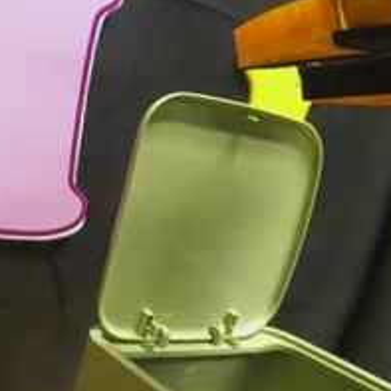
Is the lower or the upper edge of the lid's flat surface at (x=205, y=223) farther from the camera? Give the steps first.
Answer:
Normal (right, down, forward): x=0.64, y=0.19, z=-0.75
Result: The lower edge
